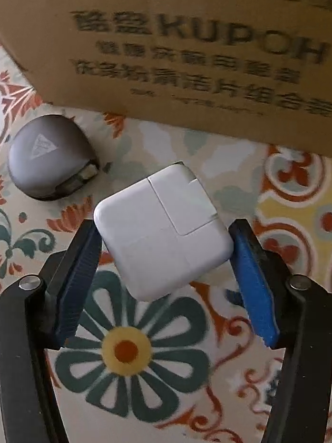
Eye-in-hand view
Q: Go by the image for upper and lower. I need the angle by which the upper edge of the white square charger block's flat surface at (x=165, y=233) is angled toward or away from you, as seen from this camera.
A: 5 degrees away from me
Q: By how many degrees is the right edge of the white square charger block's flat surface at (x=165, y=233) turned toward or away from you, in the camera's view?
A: 3 degrees toward me
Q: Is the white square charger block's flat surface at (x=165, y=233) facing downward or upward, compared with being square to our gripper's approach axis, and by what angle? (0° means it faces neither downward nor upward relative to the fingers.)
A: 36 degrees upward
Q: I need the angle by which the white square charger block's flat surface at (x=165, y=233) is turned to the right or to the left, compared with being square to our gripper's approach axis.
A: 4 degrees to the left
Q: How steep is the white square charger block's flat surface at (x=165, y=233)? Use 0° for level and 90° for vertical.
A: 6 degrees
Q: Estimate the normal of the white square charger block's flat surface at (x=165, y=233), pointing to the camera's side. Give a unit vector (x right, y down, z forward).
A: x=-0.04, y=-0.13, z=-0.99
